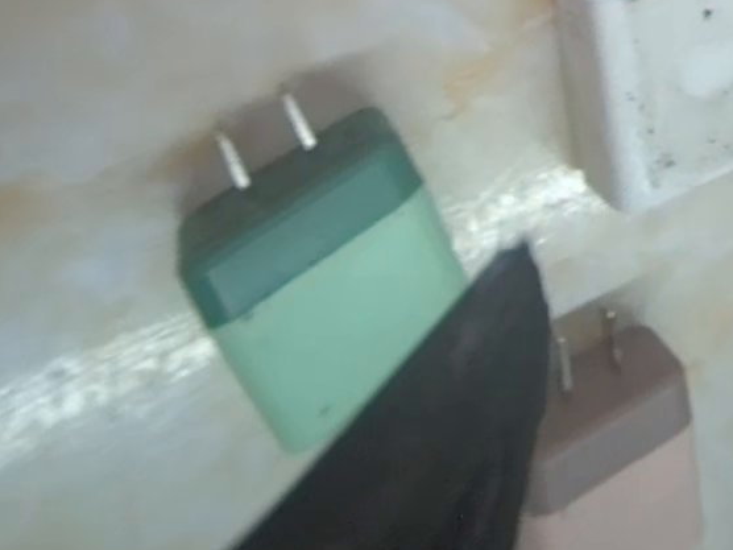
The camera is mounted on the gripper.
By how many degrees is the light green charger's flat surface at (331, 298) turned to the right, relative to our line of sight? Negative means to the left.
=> 12
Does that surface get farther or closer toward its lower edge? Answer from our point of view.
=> Farther.
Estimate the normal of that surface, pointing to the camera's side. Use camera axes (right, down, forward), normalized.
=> [0.21, 0.40, -0.89]
